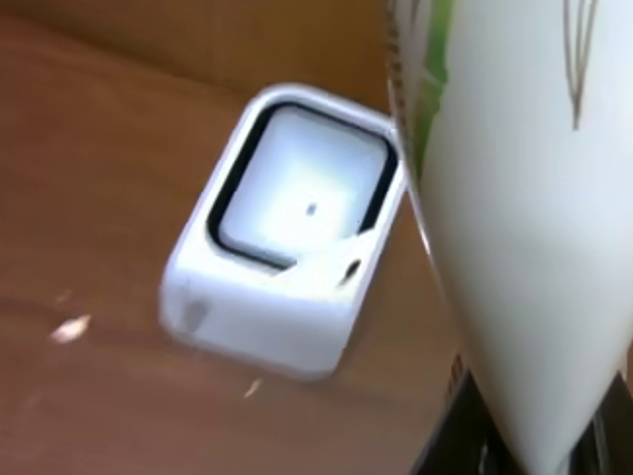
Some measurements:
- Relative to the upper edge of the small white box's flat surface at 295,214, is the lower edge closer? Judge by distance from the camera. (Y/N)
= Y
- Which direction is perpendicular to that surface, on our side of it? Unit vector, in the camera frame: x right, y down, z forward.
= (-0.03, -0.18, -0.98)
